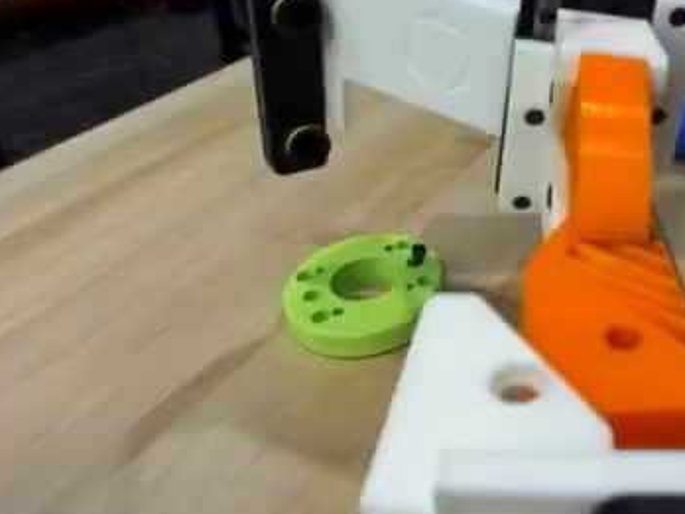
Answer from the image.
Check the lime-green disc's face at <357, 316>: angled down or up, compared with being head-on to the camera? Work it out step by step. Normal (right, down, forward): [-0.20, -0.77, -0.60]
Result: Up.
